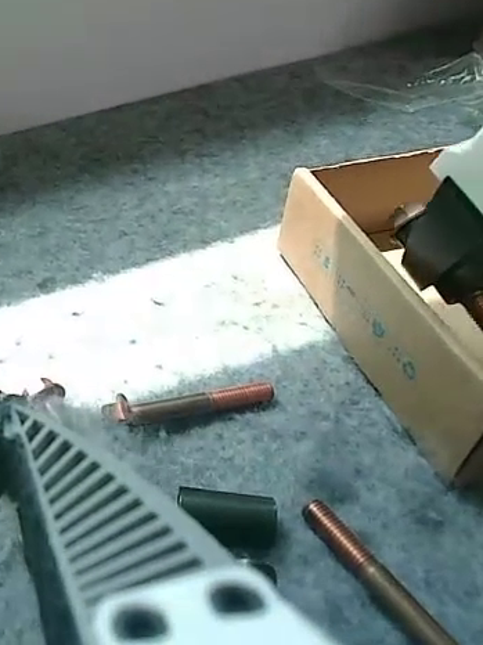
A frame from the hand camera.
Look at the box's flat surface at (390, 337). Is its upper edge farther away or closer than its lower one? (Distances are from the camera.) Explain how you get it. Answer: Normal (right, down, forward): [-0.92, 0.18, -0.34]
Result: Closer
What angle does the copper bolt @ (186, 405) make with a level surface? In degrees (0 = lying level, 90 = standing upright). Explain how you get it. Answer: Ends: right (274, 393); left (103, 418)
Axis, left to right (right, down, forward): [0.88, -0.12, 0.46]
Up: [0.12, -0.71, -0.70]
Result: 7°
